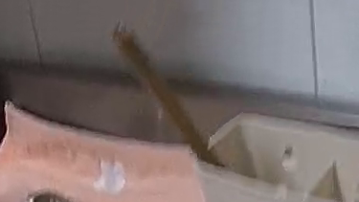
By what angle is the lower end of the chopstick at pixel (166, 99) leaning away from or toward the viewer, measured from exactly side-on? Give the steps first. Ends: lower (218, 168); upper (116, 28)
Axis, upper to lower (right, down, forward): x=0.52, y=0.71, z=0.48
Result: 28 degrees away.
